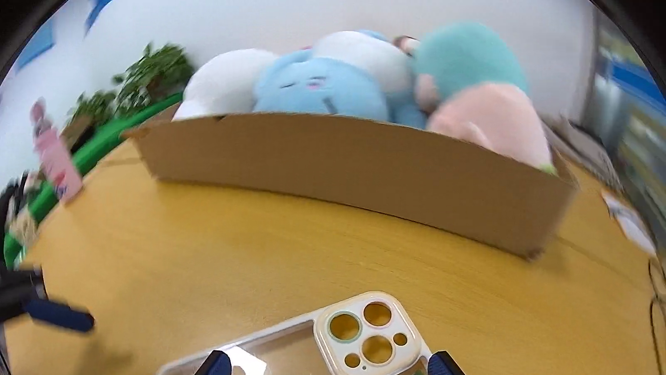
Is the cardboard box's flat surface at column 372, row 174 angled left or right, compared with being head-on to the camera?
Left
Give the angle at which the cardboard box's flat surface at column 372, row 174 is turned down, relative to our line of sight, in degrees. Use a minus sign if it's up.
32
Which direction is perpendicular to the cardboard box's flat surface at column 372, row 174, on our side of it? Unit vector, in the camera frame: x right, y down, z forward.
x=-0.36, y=0.56, z=-0.75
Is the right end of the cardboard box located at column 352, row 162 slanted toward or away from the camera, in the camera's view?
Toward
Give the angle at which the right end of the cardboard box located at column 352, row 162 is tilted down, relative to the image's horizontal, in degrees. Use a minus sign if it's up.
11
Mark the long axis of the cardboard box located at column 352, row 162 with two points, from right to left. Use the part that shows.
column 565, row 236 and column 126, row 153
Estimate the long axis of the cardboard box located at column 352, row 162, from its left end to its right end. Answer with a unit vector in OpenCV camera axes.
x=0.93, y=0.20, z=-0.30
